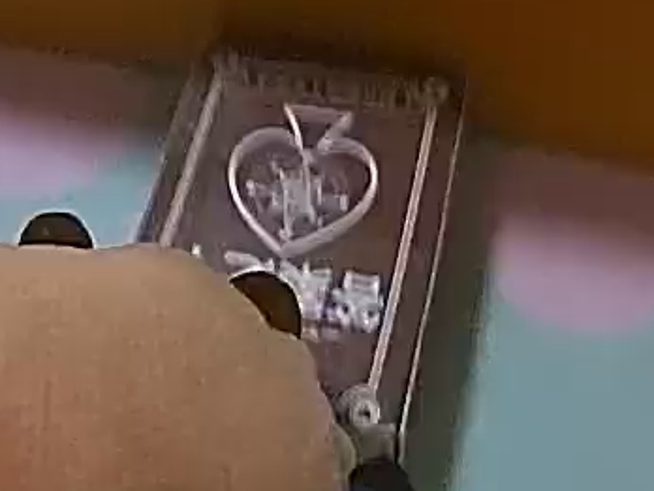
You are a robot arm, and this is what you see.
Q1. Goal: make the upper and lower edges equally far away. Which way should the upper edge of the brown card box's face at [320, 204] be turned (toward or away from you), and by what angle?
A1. Turn it 31° toward me

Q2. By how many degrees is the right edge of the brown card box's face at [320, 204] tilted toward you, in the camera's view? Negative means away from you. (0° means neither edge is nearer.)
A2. 4

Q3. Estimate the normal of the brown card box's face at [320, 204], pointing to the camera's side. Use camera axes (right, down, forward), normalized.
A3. x=-0.05, y=-0.48, z=-0.88

